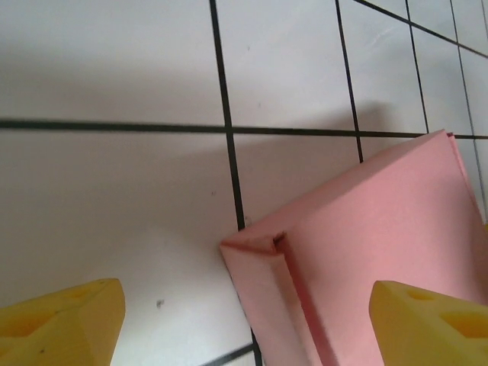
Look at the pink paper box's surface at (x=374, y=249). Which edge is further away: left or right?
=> The right edge.
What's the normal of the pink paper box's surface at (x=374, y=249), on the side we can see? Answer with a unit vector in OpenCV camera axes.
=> (0.54, -0.15, -0.83)
